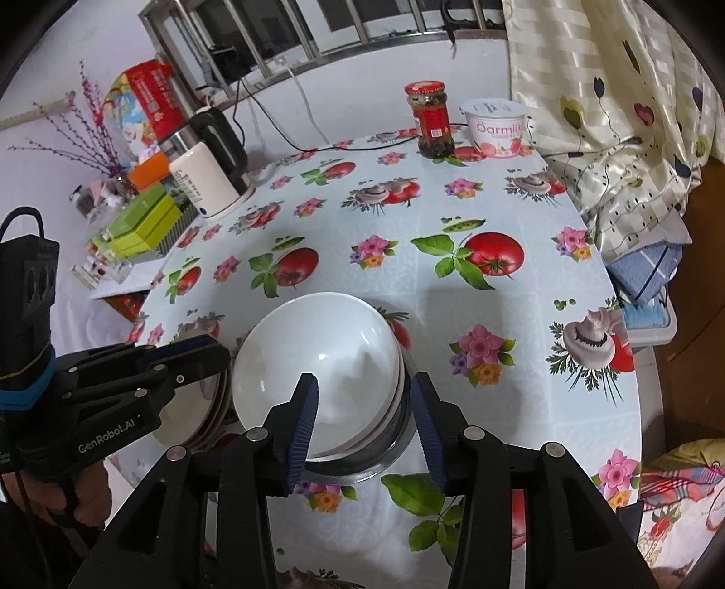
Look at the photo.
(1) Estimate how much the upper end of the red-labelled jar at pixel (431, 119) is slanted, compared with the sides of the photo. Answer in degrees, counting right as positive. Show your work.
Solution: Ends: upper (424, 80); lower (438, 158)
Result: -10
